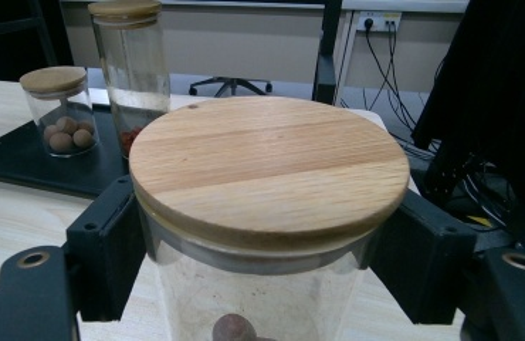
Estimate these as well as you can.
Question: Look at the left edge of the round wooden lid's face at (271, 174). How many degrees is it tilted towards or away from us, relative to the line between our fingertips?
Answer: away from us by 1 deg

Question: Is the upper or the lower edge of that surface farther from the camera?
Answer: the upper edge

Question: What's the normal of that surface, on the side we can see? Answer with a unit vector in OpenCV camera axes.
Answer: x=0.07, y=-0.82, z=-0.57

